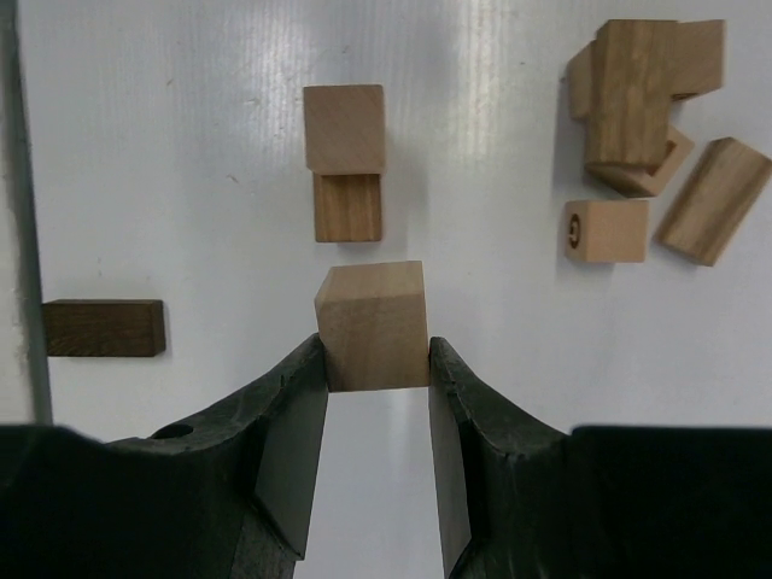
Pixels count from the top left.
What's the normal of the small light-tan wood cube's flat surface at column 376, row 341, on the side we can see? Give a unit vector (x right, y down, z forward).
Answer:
[-0.01, 0.35, -0.94]
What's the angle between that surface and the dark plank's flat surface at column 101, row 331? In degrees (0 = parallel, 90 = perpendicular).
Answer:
12 degrees
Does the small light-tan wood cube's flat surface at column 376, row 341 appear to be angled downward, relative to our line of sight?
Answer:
yes
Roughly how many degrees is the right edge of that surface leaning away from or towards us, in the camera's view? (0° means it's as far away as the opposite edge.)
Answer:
towards by 2 degrees
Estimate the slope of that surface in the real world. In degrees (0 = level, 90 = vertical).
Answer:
11 degrees
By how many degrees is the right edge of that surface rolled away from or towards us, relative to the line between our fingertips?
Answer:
away by 1 degree
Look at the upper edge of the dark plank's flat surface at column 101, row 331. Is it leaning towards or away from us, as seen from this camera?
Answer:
towards
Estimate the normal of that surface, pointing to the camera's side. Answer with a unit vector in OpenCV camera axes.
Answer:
[-0.02, 0.15, -0.99]
